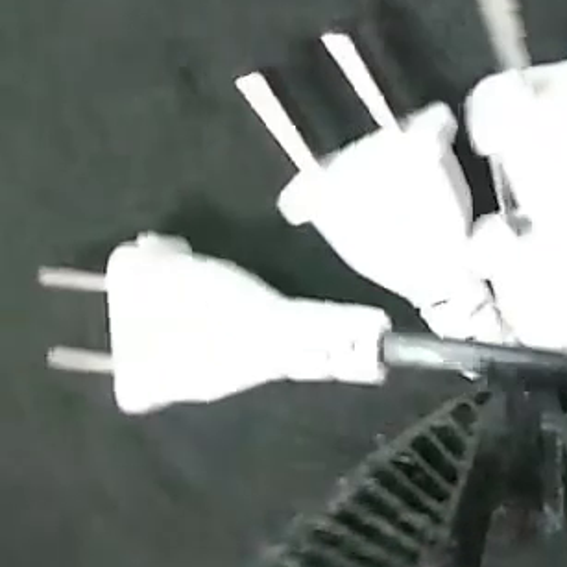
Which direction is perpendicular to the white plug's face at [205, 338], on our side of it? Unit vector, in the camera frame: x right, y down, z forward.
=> x=-0.40, y=0.30, z=-0.87
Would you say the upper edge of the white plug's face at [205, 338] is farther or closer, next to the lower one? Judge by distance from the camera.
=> Closer
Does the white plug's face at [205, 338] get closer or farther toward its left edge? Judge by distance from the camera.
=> Farther
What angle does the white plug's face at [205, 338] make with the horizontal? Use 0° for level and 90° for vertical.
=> 7 deg
